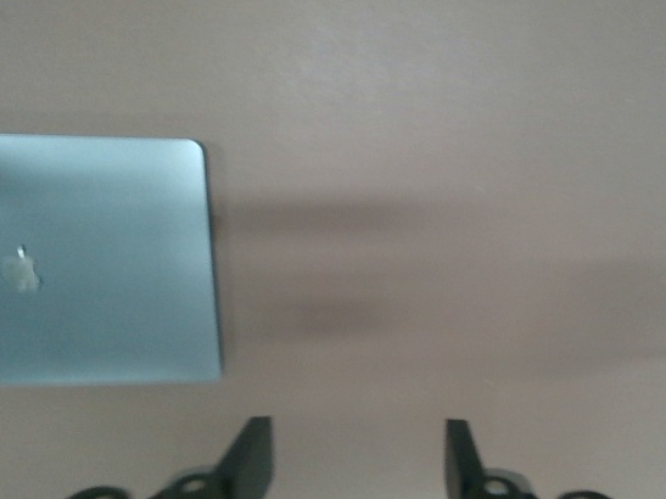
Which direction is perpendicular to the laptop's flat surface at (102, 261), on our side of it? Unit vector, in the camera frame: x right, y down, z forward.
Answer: (-0.03, 0.25, -0.97)
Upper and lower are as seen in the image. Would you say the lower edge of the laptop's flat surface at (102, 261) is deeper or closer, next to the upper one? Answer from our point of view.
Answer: Deeper
